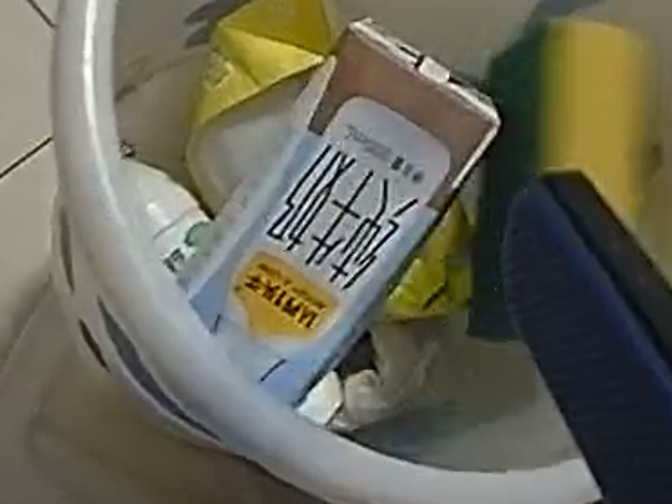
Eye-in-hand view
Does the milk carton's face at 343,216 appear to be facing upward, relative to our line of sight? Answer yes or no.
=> no
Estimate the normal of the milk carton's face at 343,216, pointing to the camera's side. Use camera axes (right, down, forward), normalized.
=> (-0.08, 0.30, -0.95)
